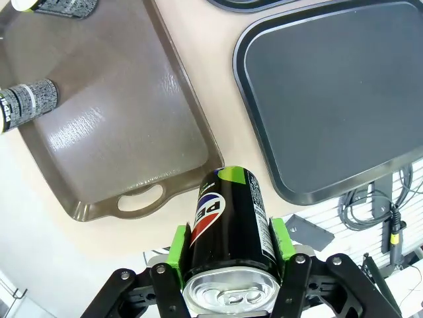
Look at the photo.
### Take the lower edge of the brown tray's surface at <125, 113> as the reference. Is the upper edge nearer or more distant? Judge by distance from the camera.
Nearer.

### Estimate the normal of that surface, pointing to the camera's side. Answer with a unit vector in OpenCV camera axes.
[-0.05, 0.41, -0.91]

